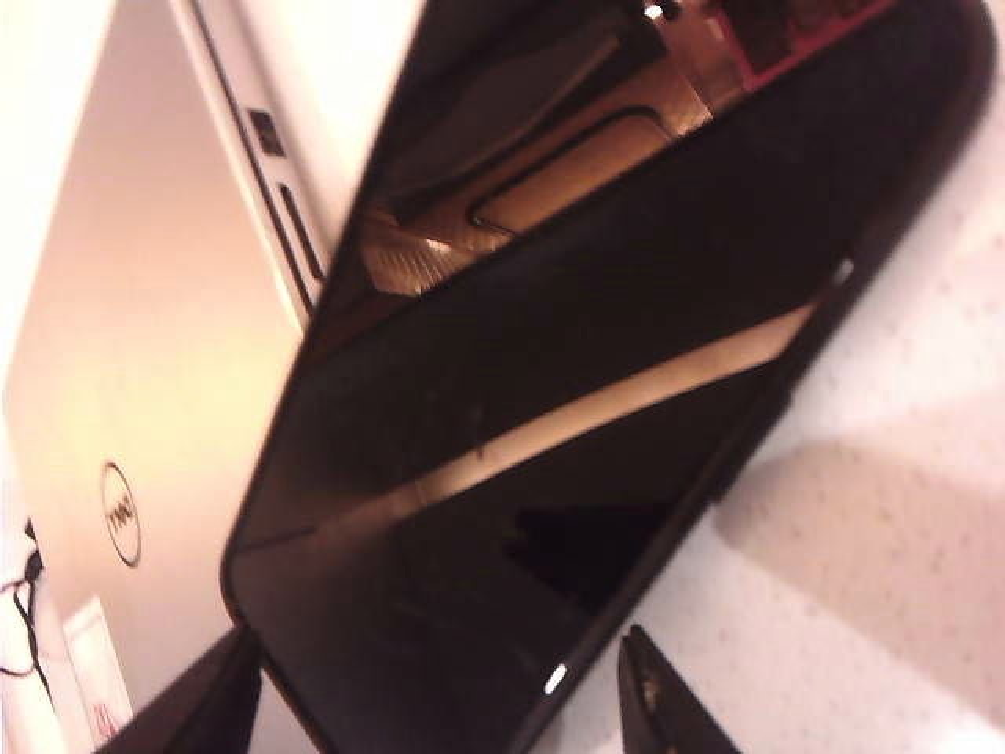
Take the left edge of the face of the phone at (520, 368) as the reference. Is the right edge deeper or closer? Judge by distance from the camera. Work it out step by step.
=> Normal (right, down, forward): [-0.60, 0.06, -0.79]
Result: Closer
